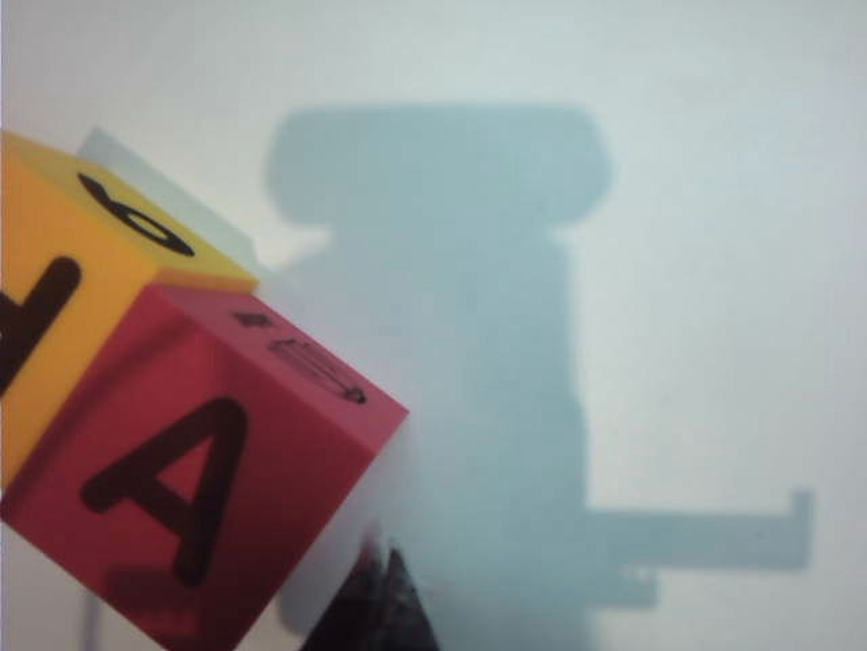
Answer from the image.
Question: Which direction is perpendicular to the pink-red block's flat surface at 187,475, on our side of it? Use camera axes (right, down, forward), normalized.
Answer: [-0.04, -0.01, -1.00]

